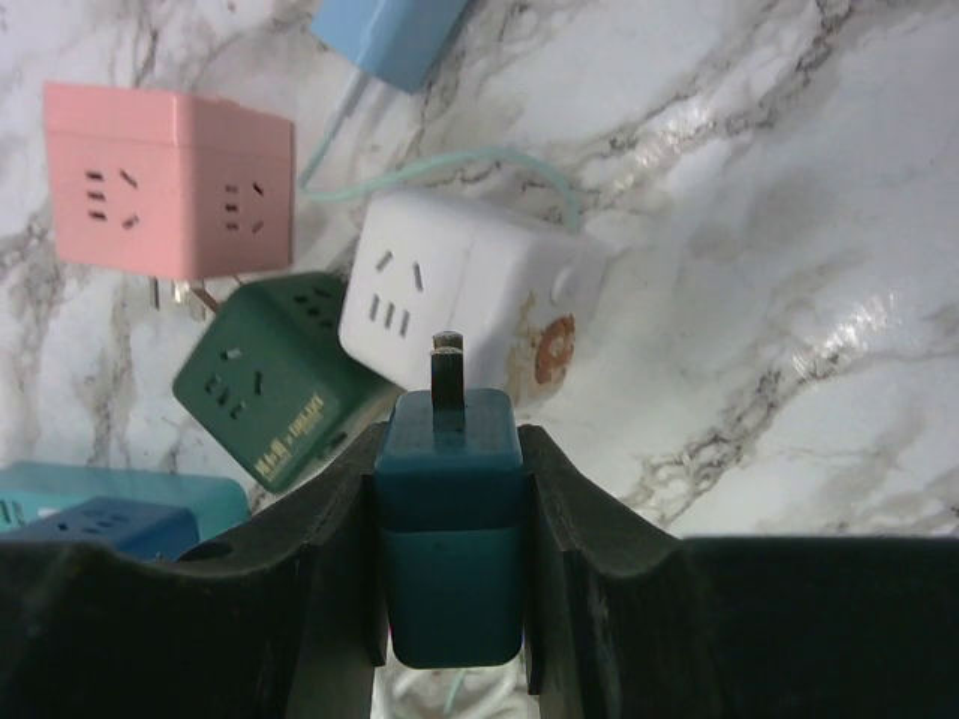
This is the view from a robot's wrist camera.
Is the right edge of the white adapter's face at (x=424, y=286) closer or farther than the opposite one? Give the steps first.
Normal (right, down, forward): x=-0.47, y=0.11, z=-0.88
Result: Closer.
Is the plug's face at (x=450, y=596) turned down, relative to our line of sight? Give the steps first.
Normal (right, down, forward): x=0.02, y=0.25, z=-0.97
Result: Yes.
